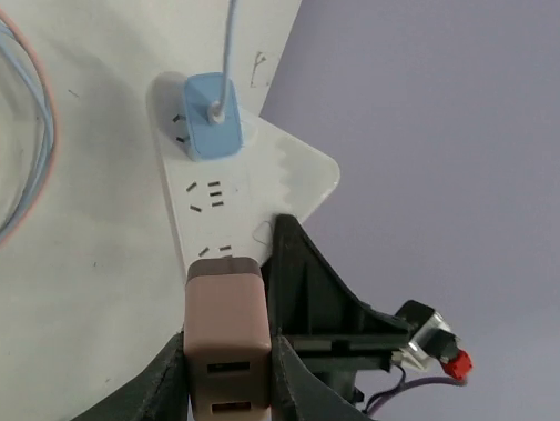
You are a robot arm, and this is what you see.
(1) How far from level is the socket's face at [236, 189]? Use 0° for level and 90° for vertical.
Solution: 60°
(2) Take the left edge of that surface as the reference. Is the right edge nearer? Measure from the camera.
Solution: nope
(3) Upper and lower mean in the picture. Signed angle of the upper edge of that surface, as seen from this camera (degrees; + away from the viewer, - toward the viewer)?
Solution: -2
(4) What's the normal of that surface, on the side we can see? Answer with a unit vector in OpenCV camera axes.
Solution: [0.34, 0.08, -0.94]
